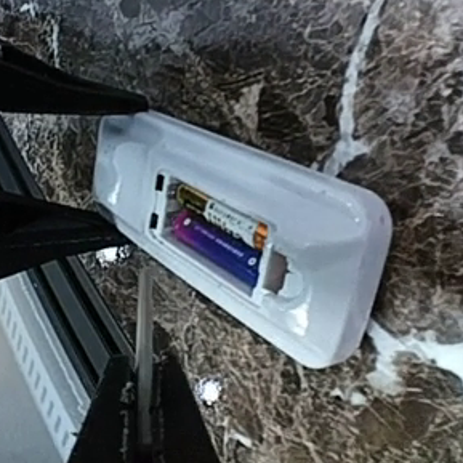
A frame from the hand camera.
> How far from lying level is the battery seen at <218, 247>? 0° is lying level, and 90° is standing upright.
1 deg
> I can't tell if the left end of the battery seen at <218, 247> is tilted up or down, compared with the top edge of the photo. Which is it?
up
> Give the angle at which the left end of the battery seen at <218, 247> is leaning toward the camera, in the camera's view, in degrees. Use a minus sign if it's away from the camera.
-42
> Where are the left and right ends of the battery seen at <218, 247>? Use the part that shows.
<173, 219> and <263, 274>
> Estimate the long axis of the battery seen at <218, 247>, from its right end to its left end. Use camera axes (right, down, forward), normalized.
(-0.65, -0.37, 0.66)
